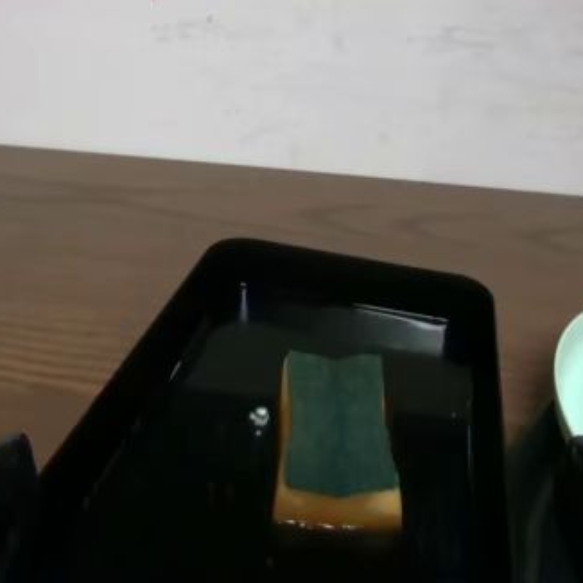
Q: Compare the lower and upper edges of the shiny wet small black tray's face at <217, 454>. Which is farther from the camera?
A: upper
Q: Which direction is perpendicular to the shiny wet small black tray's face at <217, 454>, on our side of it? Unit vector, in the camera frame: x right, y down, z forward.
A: (0.05, -0.82, -0.57)
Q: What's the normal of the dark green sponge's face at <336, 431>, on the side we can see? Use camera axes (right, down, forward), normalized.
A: (0.05, -0.80, -0.60)
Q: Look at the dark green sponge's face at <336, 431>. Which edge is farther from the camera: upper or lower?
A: upper
